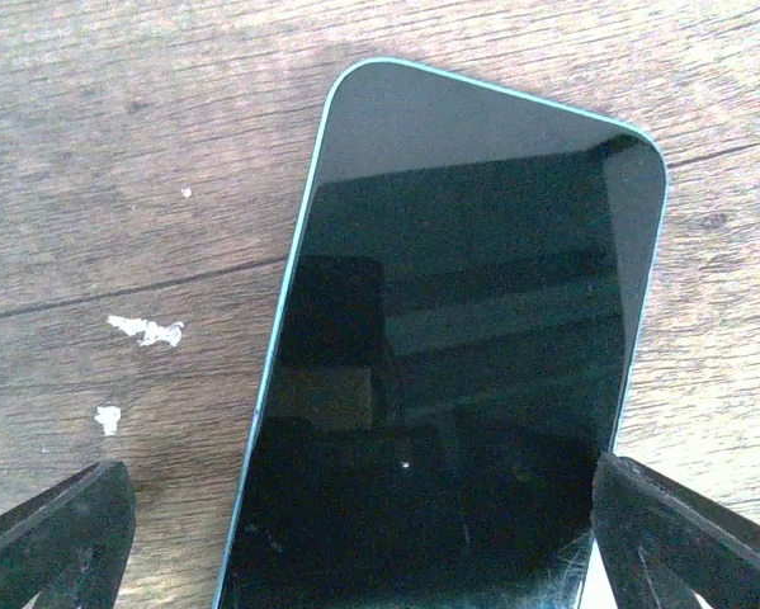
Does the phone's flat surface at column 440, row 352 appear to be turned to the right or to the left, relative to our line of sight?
to the right
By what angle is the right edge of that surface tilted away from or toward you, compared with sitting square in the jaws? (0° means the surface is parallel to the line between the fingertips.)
5 degrees away from me
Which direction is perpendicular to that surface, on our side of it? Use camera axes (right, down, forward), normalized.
(0.12, 0.01, -0.99)
